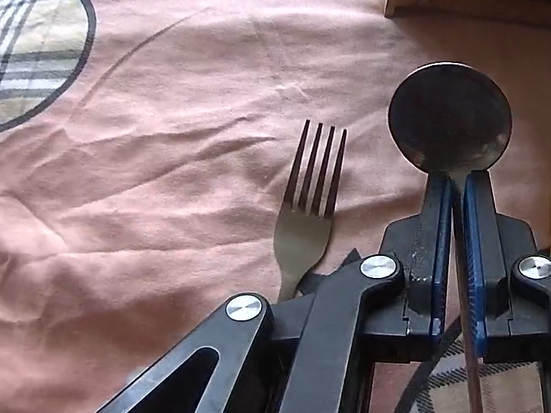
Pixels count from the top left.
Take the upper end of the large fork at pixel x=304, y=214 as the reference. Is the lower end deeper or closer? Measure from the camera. Closer.
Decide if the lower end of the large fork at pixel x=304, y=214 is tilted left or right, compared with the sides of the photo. Left.
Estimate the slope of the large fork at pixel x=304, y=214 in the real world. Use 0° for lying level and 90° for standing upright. 0 deg.
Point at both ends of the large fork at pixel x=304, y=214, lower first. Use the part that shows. x=285, y=303 and x=328, y=124
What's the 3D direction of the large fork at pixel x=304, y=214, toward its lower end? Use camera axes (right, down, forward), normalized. [-0.27, 0.90, -0.34]
